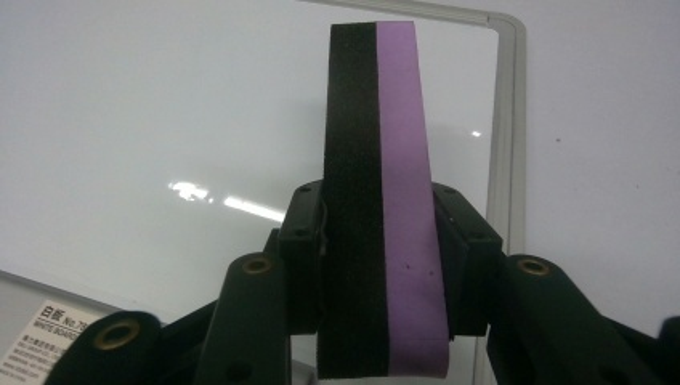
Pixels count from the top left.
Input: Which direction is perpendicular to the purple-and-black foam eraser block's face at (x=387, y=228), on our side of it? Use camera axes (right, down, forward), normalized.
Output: [-0.03, -0.44, -0.90]
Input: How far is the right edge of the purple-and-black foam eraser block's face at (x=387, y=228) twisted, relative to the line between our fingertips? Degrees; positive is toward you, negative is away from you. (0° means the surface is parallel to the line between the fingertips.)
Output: 2
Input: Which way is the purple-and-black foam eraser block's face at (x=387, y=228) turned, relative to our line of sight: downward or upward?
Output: up
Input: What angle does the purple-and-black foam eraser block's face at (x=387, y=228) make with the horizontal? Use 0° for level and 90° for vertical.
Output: 4 deg
